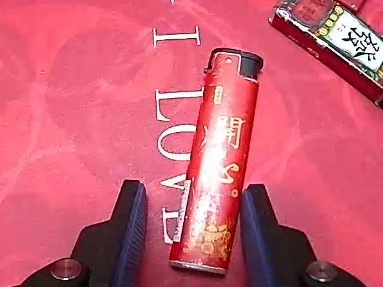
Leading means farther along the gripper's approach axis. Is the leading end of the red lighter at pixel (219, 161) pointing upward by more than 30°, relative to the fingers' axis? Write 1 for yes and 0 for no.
1
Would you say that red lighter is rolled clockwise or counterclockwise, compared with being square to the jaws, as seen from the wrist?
Clockwise.
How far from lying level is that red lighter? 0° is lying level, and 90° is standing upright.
2°.
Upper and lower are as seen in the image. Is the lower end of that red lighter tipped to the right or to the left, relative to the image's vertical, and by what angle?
10° to the left.
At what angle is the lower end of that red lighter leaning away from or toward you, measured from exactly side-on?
16° toward me.
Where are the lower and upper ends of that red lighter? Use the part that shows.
(197, 273) and (238, 49)
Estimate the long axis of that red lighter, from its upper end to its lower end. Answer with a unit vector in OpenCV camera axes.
(-0.19, 0.94, -0.28)
